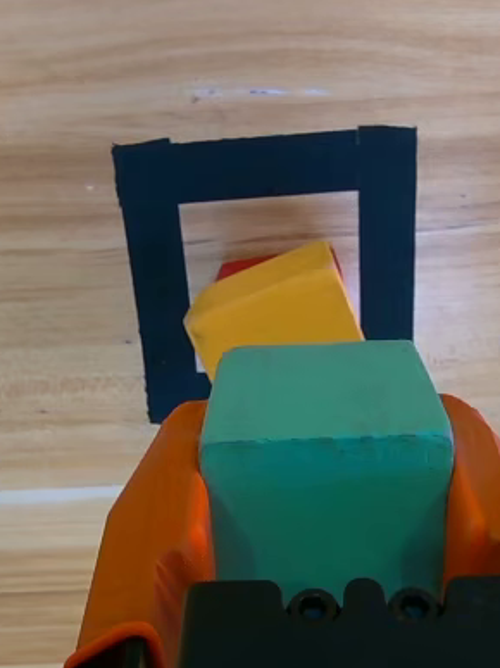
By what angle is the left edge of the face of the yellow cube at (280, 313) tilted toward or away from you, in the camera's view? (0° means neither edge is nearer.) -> 0°
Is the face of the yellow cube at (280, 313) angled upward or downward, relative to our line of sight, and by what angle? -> Down by 13°
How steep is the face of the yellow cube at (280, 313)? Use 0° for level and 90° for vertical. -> 3°
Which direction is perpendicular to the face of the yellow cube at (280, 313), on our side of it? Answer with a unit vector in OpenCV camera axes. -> [-0.04, 0.25, -0.97]
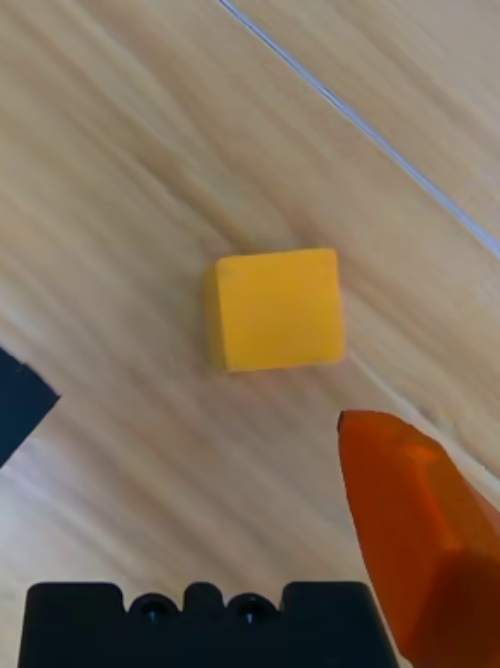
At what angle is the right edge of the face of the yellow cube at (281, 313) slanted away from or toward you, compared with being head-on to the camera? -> Away by 13°
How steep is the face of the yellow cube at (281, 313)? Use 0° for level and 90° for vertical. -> 1°
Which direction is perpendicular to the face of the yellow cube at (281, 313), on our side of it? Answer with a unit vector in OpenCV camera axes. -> [0.18, 0.02, -0.98]
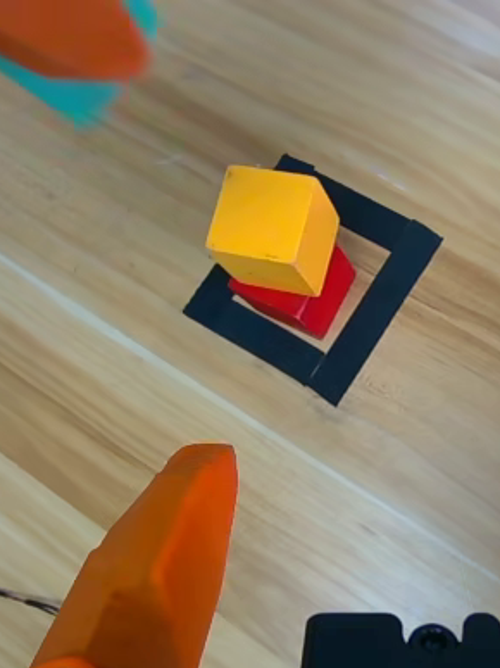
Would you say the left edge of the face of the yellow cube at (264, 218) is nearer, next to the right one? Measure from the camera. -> Nope
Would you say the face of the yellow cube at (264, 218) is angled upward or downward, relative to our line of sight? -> Up
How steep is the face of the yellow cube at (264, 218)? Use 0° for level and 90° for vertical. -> 1°
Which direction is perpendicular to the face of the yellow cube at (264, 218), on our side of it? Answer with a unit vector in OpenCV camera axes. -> [-0.36, -0.28, -0.89]
